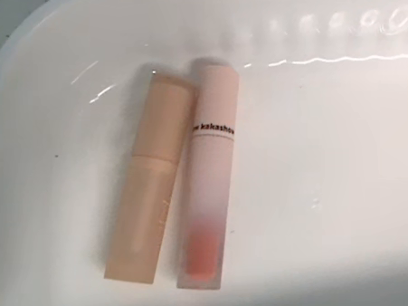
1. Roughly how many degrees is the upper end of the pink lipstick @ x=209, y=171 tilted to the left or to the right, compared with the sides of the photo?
right by 5°
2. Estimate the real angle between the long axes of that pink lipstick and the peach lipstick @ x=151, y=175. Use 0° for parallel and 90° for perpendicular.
9°
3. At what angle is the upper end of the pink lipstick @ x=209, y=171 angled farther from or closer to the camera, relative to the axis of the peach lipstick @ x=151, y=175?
farther by 5°
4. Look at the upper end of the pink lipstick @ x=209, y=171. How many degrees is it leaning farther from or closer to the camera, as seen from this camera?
farther by 12°
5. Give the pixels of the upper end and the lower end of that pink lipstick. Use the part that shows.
x=218, y=61 and x=199, y=289
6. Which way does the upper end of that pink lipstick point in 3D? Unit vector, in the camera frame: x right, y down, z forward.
(0.07, -0.97, 0.23)
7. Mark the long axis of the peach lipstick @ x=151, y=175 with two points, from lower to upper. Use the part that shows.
x=126, y=282 and x=175, y=75
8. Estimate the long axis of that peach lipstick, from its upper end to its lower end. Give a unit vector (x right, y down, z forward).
(-0.20, 0.97, -0.14)
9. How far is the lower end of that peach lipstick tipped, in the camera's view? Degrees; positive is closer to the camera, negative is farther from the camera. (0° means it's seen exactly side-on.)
6
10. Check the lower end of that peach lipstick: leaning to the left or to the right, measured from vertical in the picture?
left
